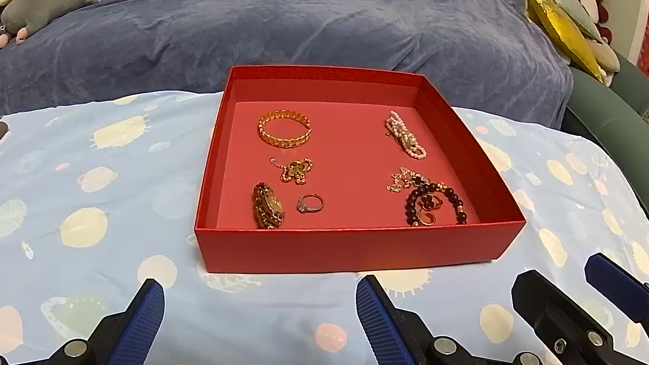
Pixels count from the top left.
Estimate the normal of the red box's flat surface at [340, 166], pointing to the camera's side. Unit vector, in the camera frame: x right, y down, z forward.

(0.12, -0.72, -0.69)

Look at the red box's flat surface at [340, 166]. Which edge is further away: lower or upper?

upper

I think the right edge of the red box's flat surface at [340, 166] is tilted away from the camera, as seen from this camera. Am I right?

yes

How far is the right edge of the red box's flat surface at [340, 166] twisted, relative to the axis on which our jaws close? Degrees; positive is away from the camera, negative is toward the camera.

-2

